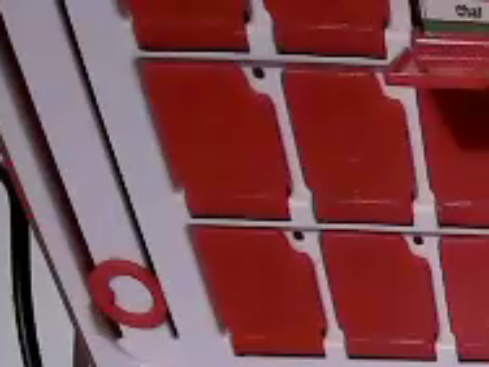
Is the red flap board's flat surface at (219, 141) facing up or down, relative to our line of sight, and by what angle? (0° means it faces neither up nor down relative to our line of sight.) Down by 20 degrees
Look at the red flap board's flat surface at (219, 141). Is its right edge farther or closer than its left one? Closer
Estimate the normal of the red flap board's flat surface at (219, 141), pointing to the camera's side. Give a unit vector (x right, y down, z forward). (-0.28, 0.36, -0.89)
